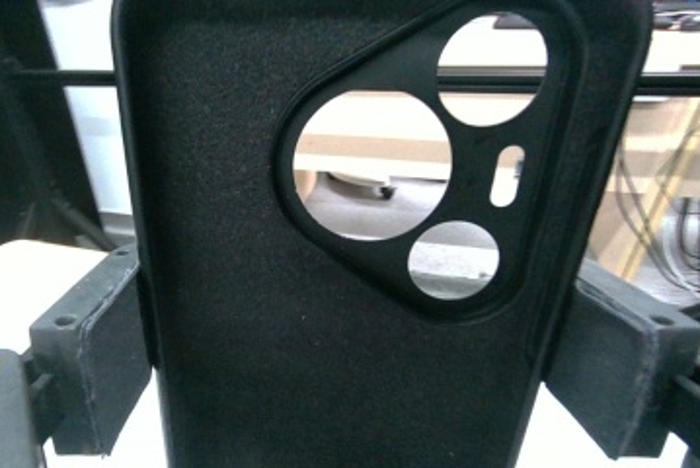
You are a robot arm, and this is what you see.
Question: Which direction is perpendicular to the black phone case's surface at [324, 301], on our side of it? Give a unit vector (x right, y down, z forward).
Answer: (0.07, 0.35, -0.93)

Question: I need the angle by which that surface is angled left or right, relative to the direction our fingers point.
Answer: 3° left

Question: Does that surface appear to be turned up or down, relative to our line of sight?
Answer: down

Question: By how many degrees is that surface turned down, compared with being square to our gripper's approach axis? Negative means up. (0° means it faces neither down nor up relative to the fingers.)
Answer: 3

